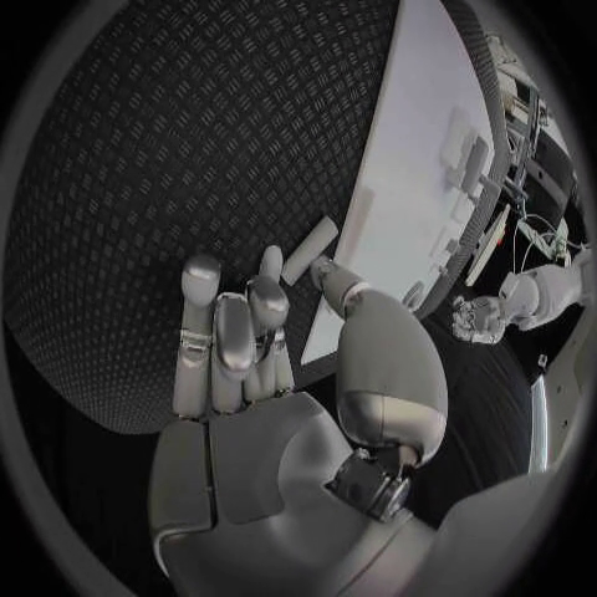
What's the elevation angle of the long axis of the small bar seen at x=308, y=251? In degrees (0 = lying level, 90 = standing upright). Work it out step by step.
Ends: upper x=334, y=222; lower x=282, y=279
Axis, lower to upper (right, down, forward): x=0.74, y=-0.61, z=-0.29
Up: x=0.38, y=0.68, z=-0.63
Result: 3 degrees
